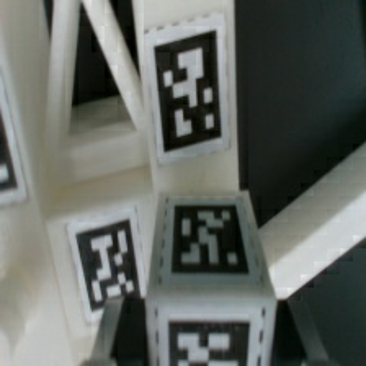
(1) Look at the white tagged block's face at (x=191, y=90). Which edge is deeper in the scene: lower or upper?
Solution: Lower.
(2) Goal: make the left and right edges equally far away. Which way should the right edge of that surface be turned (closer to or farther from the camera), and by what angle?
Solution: Turn it 4 degrees closer to the camera.
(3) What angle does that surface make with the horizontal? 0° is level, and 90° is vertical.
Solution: 2 degrees.
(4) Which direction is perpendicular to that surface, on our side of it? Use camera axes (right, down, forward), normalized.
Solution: x=0.04, y=0.37, z=-0.93
